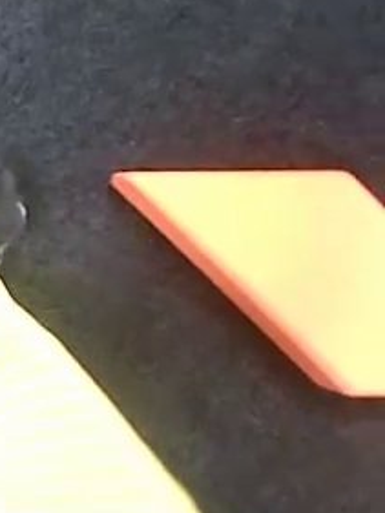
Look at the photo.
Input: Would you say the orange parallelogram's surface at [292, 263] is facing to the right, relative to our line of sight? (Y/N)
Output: Y
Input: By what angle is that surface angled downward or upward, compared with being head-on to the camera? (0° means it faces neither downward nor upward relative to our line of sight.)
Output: 3 degrees downward
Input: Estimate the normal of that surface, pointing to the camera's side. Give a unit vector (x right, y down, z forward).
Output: [0.41, 0.05, -0.91]
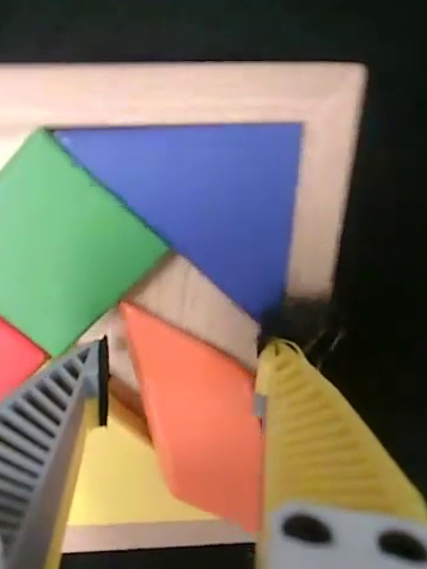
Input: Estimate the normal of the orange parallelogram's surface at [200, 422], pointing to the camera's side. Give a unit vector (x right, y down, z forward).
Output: [0.17, 0.38, -0.91]
